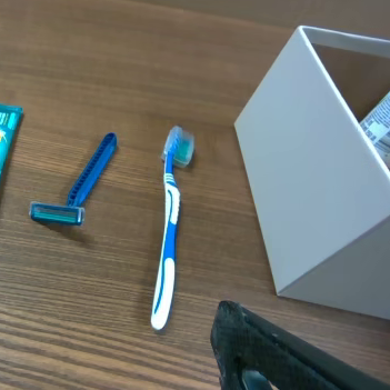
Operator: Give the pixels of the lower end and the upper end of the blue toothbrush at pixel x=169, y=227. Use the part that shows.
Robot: x=161, y=330 and x=176, y=127
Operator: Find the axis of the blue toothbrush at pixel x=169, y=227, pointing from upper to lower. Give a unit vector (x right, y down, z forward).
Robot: x=-0.01, y=0.72, z=-0.69
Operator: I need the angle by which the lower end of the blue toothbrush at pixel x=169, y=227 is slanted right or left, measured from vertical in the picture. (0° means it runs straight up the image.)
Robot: 4° left
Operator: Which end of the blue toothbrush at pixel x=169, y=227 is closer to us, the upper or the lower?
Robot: lower
